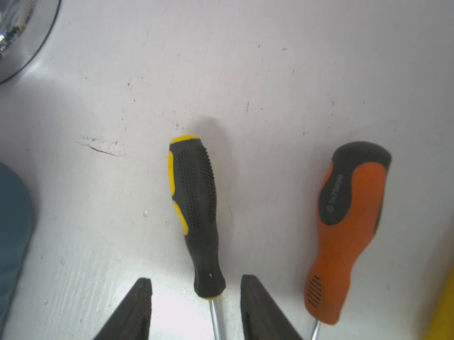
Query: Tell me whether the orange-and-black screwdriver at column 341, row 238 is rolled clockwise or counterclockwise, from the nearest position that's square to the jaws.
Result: Clockwise
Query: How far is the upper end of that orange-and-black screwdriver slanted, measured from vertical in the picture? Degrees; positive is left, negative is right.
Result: -16
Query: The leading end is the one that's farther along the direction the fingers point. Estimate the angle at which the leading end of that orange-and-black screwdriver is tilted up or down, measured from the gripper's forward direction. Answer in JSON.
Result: {"direction": "up", "degrees": 72}
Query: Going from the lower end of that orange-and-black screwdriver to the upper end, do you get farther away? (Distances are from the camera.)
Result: No
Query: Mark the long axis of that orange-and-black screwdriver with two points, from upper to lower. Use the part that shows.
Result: column 369, row 142 and column 312, row 338
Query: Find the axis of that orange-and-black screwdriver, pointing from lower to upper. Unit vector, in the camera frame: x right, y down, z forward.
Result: x=0.20, y=-0.97, z=-0.11
